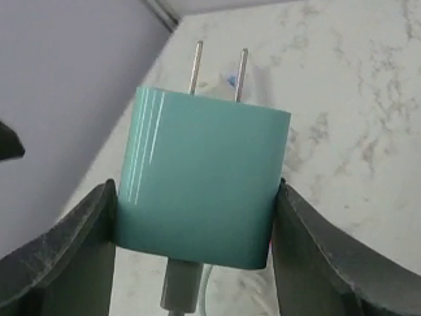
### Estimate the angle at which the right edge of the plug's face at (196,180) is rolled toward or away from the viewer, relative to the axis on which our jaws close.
away by 1 degree

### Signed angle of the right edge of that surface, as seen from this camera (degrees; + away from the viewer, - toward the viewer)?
1

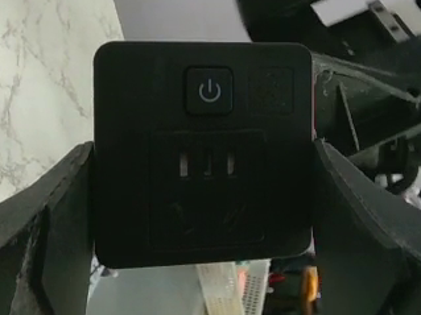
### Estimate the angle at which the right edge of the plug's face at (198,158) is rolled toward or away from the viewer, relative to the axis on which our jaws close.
away by 9 degrees

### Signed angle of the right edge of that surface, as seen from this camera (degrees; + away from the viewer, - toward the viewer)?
7

